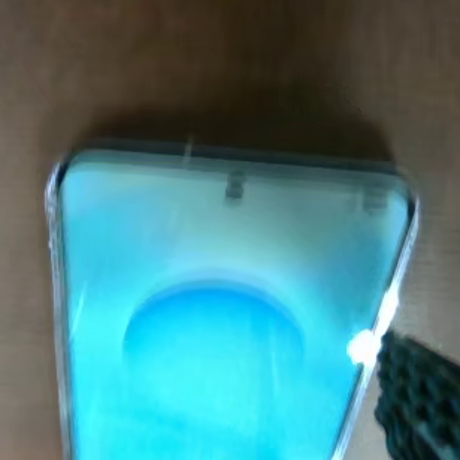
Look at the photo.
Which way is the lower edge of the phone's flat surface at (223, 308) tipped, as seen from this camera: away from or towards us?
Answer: away from us
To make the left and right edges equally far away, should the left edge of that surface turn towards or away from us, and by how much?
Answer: turn it away from us by 1 deg
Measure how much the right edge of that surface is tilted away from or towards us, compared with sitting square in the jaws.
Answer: towards us by 3 deg
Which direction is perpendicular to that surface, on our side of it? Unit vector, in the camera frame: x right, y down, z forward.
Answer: x=0.03, y=0.49, z=-0.87
